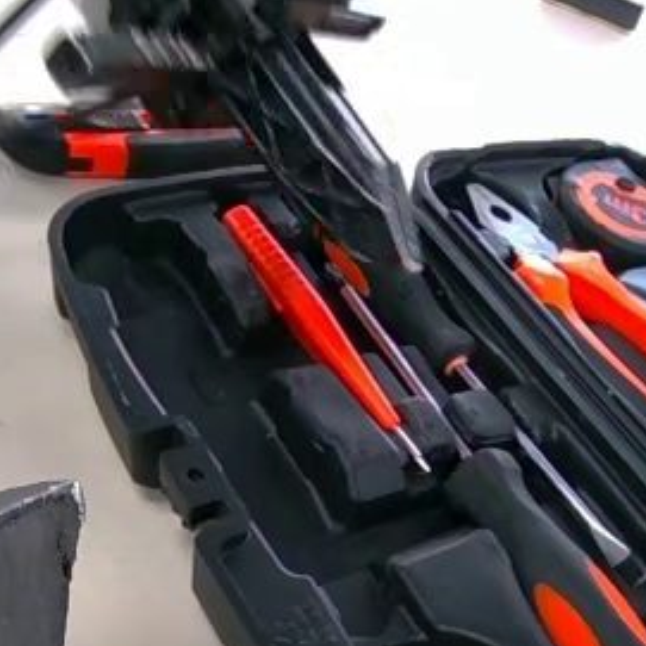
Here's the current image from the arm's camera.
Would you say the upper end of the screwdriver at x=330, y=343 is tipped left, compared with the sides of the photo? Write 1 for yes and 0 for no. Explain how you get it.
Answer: Ends: upper x=229, y=209; lower x=427, y=472
Result: 1
